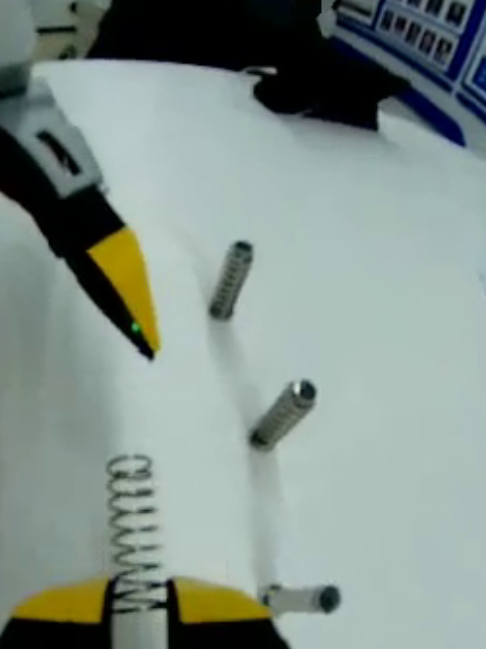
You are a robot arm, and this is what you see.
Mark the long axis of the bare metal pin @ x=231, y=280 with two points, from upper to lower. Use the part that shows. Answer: x=245, y=241 and x=216, y=318
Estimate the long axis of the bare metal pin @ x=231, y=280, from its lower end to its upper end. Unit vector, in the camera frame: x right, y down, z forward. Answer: (0.29, -0.60, -0.74)
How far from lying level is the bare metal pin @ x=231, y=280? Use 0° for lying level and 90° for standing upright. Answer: 90 degrees
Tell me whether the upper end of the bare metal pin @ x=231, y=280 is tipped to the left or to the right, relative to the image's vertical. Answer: Right
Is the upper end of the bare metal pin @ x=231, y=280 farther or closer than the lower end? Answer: Closer
